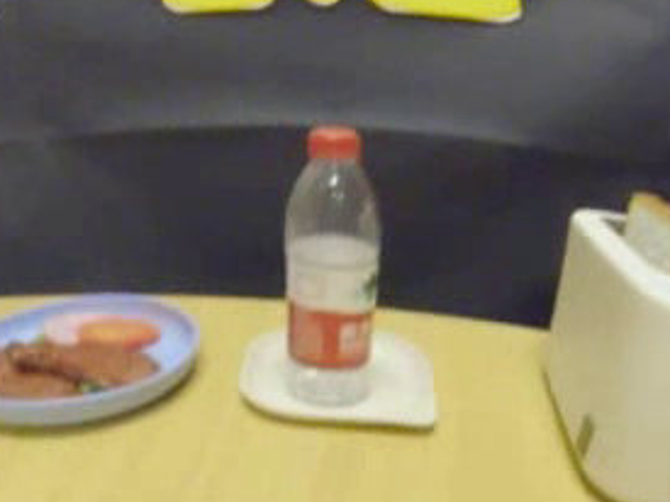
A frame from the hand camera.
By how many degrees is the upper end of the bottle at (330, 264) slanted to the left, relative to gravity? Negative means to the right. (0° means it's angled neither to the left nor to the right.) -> 1
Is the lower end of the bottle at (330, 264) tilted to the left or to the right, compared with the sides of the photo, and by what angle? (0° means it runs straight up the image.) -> 1° left
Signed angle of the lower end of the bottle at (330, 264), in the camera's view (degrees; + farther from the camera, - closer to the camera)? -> 17
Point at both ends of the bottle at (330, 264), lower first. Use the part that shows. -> (326, 406) and (330, 126)
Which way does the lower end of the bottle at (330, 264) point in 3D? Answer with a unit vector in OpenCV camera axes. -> x=-0.04, y=0.96, z=0.26
